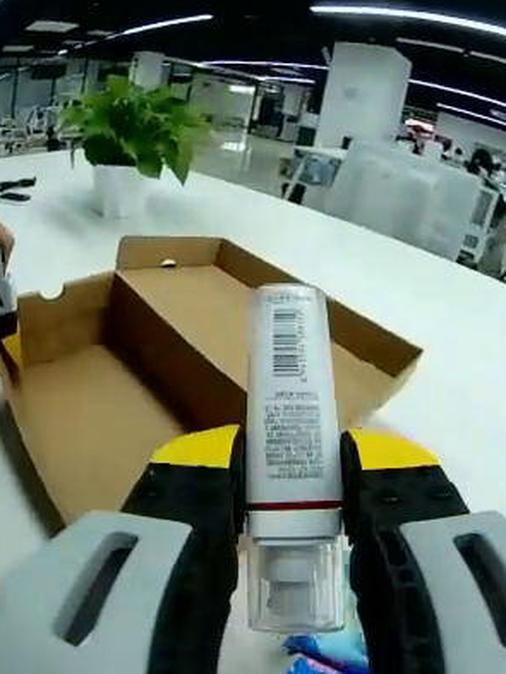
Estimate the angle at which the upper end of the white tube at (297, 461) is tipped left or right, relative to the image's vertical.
3° left
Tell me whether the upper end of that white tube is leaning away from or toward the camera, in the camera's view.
away
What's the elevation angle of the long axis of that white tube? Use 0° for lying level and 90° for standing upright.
25°
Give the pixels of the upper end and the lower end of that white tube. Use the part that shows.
(287, 284) and (304, 632)
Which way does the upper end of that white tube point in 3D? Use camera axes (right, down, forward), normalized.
[0.01, -0.88, 0.48]
